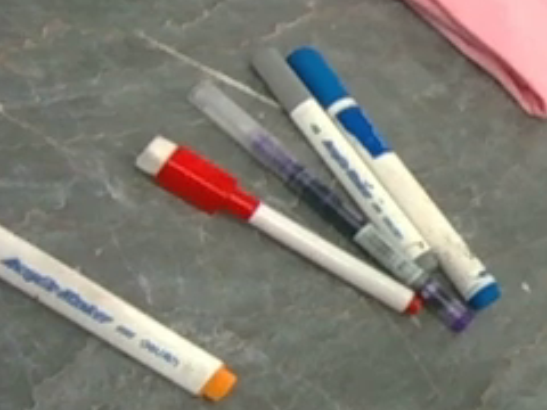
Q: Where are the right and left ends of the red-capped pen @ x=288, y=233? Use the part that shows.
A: x=417, y=308 and x=144, y=149
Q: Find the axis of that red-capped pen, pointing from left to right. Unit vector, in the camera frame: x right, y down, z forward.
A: (0.83, 0.55, 0.09)
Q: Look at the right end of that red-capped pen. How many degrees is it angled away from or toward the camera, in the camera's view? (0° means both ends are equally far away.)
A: away from the camera by 6 deg
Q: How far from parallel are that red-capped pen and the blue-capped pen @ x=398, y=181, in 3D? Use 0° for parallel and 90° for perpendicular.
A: 36 deg
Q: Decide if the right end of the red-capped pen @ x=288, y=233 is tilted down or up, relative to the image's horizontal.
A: down
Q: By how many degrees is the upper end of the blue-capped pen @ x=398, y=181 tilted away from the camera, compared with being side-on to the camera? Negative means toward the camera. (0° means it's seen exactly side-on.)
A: 22
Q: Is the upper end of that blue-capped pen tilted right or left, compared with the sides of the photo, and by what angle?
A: left by 37 deg
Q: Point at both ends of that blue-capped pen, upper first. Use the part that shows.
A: x=297, y=49 and x=492, y=303
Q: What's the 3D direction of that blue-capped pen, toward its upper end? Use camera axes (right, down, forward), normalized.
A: (-0.51, -0.76, 0.40)
